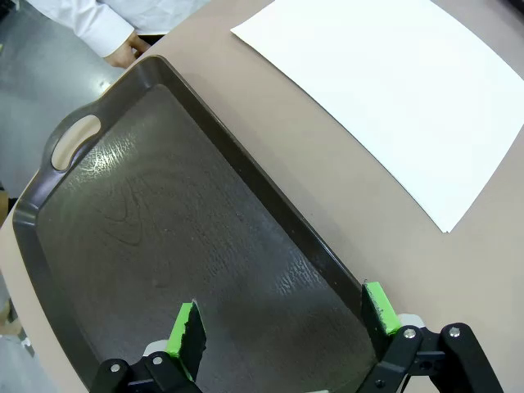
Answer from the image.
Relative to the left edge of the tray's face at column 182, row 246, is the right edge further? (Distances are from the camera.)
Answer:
No.
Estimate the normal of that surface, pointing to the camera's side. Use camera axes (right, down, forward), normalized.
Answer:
x=-0.17, y=-0.17, z=-0.97
